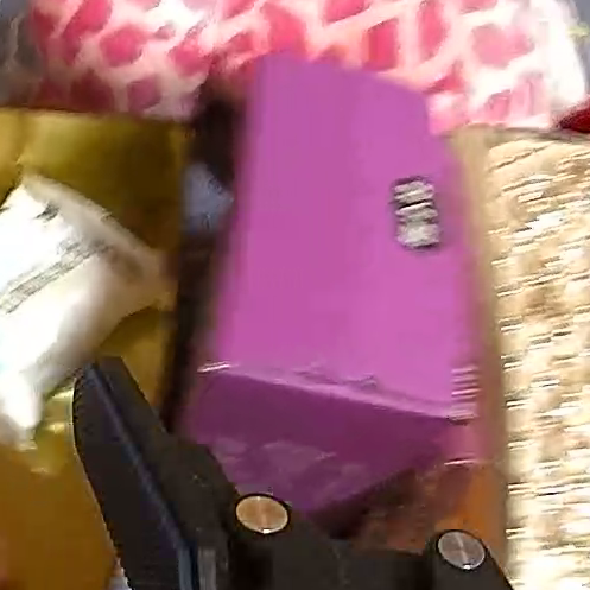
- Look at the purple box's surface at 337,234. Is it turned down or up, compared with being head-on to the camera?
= Up.
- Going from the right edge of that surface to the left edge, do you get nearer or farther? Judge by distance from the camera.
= Nearer.
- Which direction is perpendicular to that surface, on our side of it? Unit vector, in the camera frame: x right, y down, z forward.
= x=0.25, y=-0.54, z=-0.81
